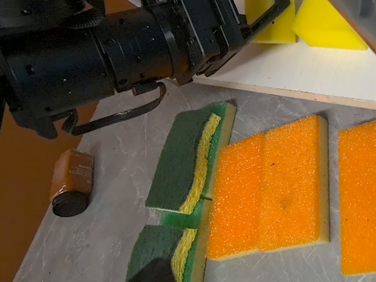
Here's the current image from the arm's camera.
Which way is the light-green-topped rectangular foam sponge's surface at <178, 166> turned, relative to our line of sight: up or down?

Up

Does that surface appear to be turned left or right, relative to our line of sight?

Left

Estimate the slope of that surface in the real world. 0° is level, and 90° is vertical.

6°

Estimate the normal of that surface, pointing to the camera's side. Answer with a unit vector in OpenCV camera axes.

[-0.73, -0.35, -0.59]

